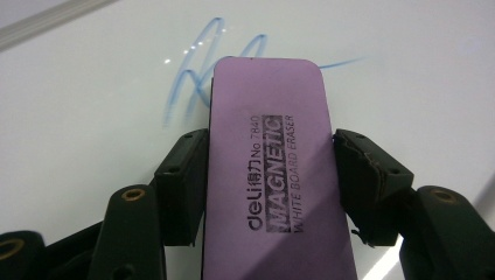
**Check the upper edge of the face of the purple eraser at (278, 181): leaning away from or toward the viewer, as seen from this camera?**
away

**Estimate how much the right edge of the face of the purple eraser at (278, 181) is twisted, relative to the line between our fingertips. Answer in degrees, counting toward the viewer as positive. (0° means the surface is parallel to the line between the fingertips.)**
-2

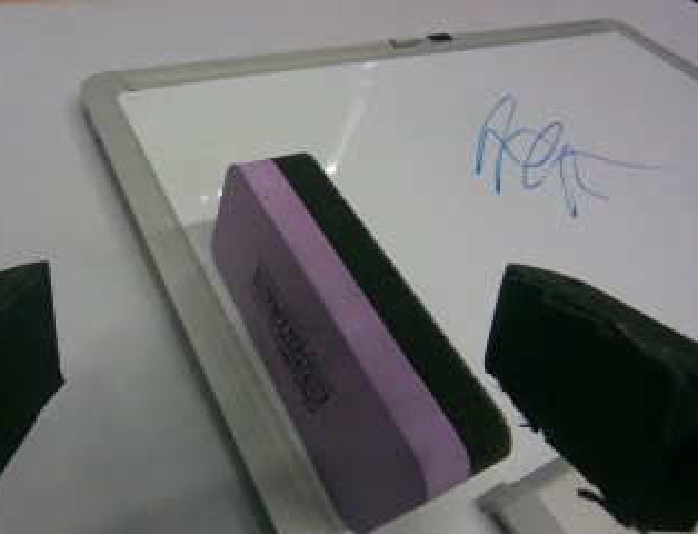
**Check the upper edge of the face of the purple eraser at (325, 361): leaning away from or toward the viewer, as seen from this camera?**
toward

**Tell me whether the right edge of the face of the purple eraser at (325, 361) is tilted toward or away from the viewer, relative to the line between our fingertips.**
toward

